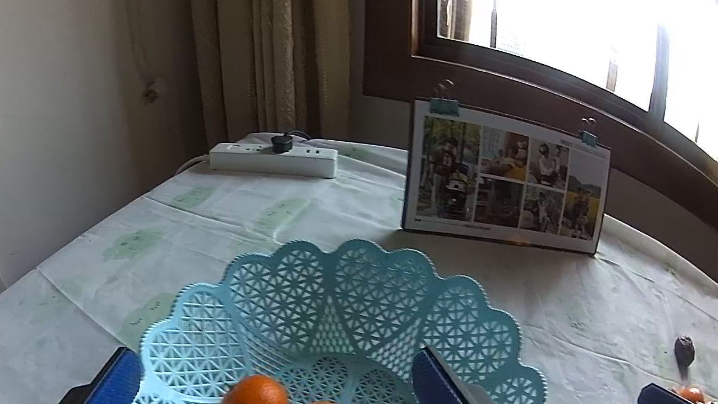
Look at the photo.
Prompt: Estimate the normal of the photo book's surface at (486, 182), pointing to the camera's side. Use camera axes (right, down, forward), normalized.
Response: x=0.05, y=0.17, z=-0.98

